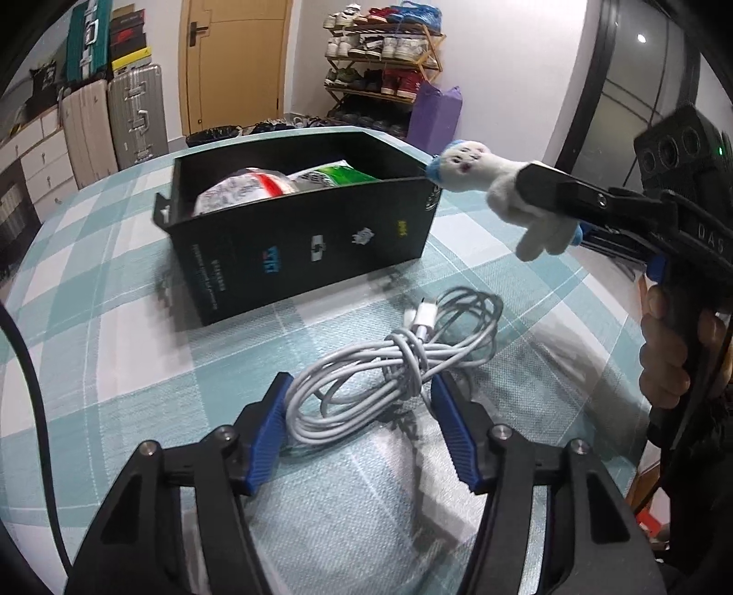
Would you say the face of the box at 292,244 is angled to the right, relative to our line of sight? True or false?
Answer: True
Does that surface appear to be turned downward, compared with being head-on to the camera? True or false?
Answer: True
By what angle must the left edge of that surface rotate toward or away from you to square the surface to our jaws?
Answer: Turn it away from me by 30°
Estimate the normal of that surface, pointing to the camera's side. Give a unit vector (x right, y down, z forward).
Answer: [0.51, 0.67, -0.53]
